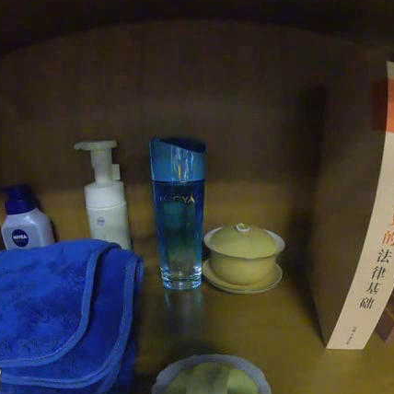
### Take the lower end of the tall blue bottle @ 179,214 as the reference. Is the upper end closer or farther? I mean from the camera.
Closer.

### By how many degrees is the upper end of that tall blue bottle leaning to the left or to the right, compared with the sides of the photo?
1° left.

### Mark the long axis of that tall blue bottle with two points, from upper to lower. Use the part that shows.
177,137 and 181,291

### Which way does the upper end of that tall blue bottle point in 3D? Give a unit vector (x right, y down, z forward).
(0.00, -0.96, -0.29)

